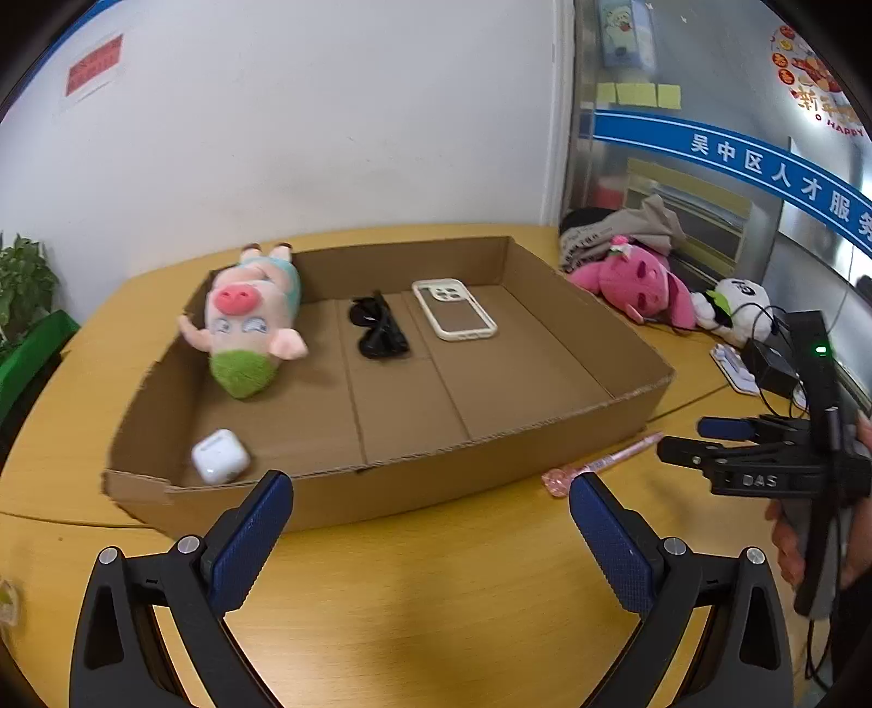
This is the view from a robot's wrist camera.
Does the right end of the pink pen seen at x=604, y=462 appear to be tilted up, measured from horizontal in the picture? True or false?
True.
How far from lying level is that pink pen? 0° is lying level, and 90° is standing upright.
3°.
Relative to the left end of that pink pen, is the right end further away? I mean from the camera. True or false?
True.
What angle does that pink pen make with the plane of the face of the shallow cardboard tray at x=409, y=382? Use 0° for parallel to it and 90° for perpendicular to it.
2°.
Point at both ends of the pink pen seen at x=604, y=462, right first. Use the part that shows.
x=663, y=435 and x=543, y=485
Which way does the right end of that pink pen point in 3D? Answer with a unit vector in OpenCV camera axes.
(0.94, -0.11, 0.31)
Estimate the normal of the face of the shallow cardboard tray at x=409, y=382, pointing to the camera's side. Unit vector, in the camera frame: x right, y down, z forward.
(0.06, -0.81, -0.59)
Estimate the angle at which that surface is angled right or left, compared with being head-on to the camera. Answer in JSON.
{"direction": "none", "degrees": 0}
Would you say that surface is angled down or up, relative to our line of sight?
Up.
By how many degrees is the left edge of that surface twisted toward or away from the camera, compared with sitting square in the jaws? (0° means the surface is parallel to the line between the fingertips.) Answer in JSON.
{"direction": "toward", "degrees": 2}
